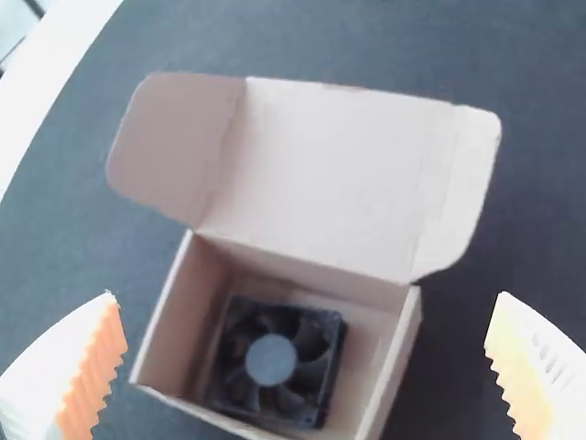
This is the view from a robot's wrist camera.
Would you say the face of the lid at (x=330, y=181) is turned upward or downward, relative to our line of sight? upward
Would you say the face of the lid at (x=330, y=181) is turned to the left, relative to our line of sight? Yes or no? yes
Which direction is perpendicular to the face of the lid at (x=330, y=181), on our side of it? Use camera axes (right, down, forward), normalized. [-0.30, -0.22, -0.93]
